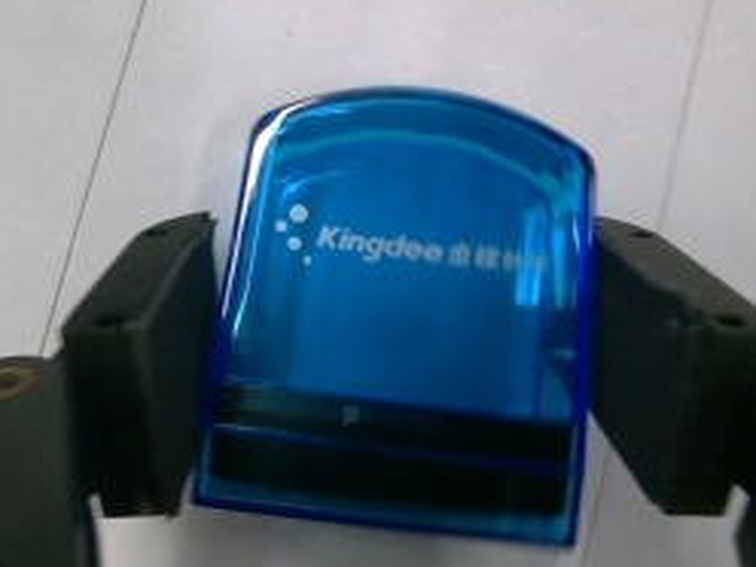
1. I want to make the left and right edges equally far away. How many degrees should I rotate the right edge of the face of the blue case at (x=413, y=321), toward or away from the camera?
turn it 7 deg toward the camera
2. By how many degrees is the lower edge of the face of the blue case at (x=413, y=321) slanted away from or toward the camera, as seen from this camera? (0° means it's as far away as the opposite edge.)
7 deg toward
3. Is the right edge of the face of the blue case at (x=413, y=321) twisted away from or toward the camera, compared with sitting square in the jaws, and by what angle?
1 deg away
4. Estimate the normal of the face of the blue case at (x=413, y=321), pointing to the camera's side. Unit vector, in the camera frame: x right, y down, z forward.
x=0.06, y=-0.18, z=-0.98
